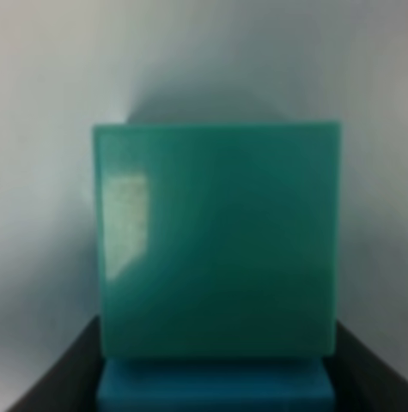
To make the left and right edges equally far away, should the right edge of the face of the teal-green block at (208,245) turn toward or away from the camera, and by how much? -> Turn it 2° toward the camera.
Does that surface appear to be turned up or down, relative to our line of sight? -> Down.
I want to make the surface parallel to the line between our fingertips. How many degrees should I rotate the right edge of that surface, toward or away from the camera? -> Turn it 1° away from the camera.
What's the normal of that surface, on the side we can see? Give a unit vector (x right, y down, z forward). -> (0.03, 0.20, -0.98)
